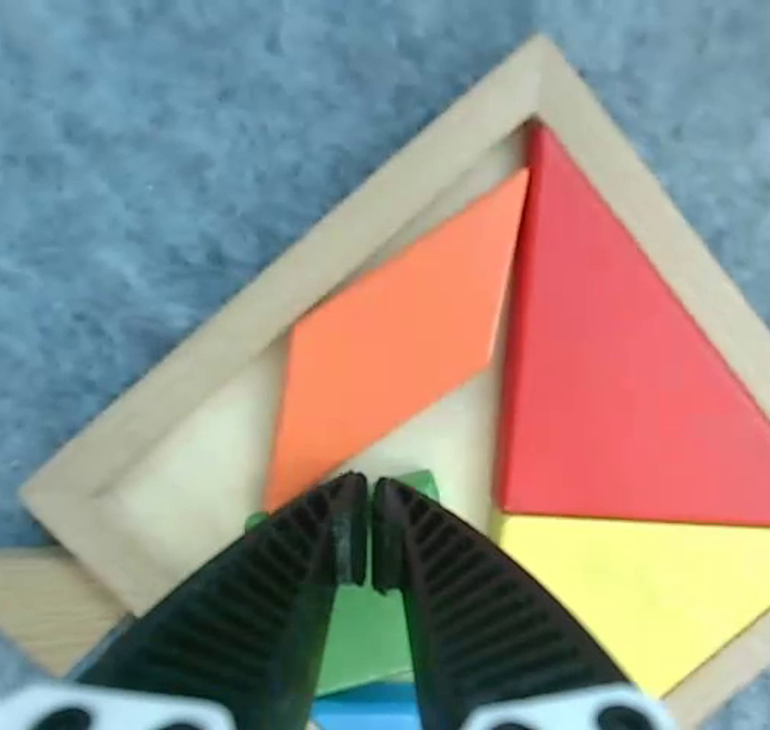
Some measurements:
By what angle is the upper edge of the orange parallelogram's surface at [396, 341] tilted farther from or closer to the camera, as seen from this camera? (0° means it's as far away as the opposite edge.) Closer by 5 deg
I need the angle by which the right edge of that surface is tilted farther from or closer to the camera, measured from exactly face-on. Farther by 4 deg
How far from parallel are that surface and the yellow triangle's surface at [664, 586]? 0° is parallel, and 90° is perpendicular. 2 deg
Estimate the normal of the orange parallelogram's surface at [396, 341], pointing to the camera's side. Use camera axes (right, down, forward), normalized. x=0.05, y=0.12, z=-0.99
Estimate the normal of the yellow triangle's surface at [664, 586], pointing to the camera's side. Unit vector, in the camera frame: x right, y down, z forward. x=0.04, y=0.15, z=-0.99
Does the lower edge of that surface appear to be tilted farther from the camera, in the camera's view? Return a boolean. True
